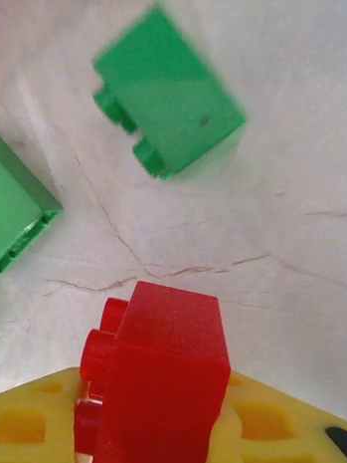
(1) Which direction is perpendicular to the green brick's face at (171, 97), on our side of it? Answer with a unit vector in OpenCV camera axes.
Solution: (-0.10, 0.09, -0.99)
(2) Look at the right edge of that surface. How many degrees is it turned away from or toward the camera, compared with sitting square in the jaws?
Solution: 12 deg toward.
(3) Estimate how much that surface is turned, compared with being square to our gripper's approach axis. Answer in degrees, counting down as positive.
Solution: -20
